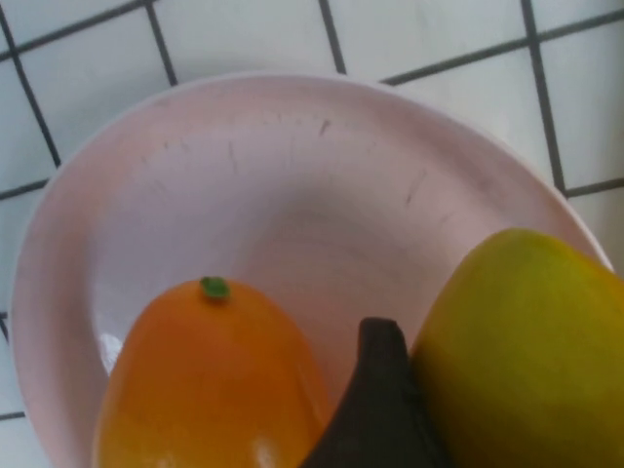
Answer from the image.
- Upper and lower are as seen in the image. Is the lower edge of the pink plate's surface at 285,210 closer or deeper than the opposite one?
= Deeper.
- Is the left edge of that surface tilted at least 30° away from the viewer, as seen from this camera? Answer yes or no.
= No.
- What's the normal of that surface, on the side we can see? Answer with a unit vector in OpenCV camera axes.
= x=-0.23, y=0.31, z=-0.92
